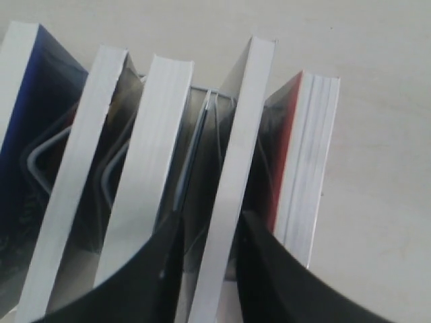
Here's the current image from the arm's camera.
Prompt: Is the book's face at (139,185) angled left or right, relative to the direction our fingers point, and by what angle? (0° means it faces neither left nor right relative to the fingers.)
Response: Right by 1°

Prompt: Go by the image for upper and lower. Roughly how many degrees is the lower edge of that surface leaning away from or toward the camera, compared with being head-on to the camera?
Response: 0°

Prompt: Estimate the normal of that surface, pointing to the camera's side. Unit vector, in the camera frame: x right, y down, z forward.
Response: x=0.04, y=-0.07, z=-1.00

